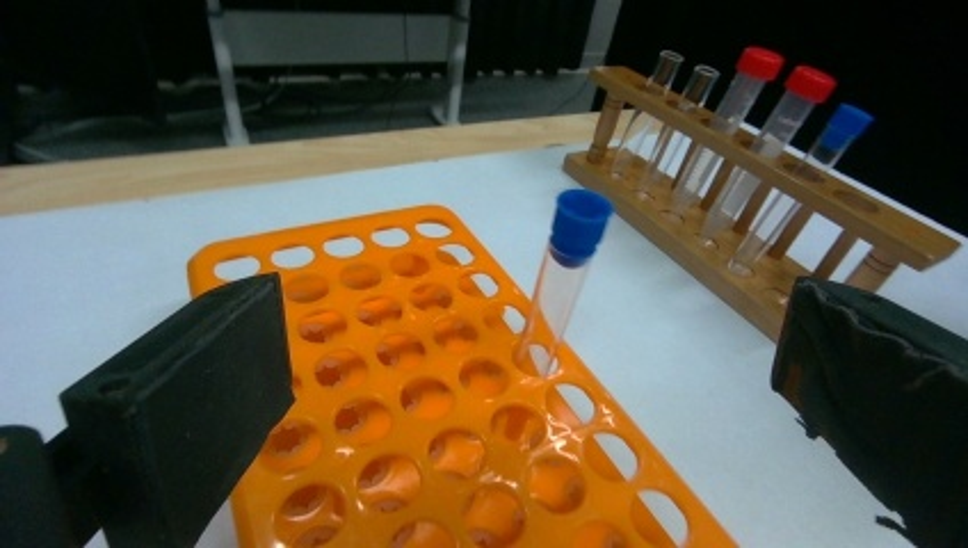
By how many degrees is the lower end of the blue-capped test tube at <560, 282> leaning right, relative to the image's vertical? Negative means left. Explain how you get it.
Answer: Ends: lower <530, 372>; upper <591, 190>
Result: -19
